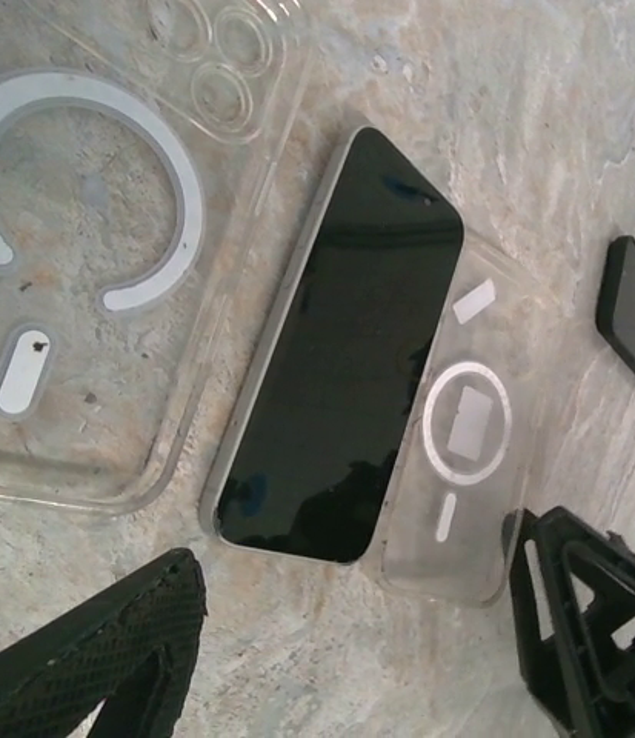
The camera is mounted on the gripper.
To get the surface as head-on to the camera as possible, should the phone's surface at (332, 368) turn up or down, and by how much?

Turn it 5° up

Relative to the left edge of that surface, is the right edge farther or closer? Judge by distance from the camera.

Farther

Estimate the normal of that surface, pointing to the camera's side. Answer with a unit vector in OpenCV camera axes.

[0.65, 0.06, -0.76]

